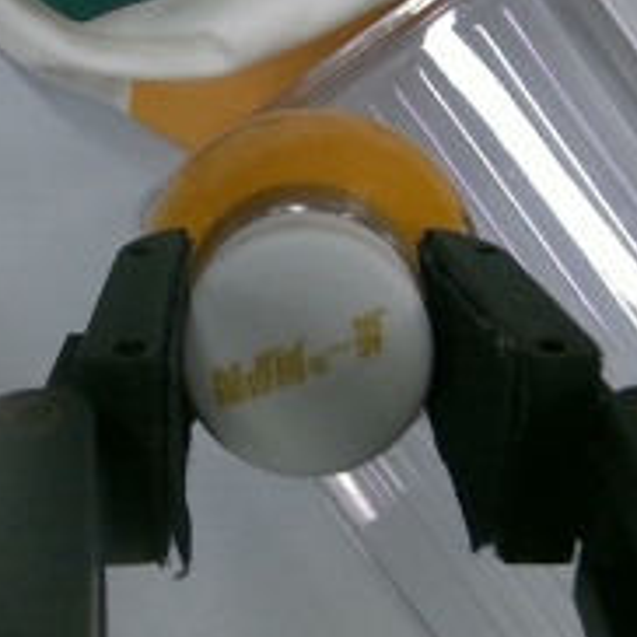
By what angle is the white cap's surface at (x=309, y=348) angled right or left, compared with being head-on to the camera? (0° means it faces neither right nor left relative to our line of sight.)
right by 4°
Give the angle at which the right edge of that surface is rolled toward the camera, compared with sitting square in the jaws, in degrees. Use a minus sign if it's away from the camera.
1
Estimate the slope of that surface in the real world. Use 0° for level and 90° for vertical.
6°
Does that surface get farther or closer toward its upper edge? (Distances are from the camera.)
closer
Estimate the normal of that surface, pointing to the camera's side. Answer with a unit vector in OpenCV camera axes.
x=0.09, y=0.22, z=-0.97
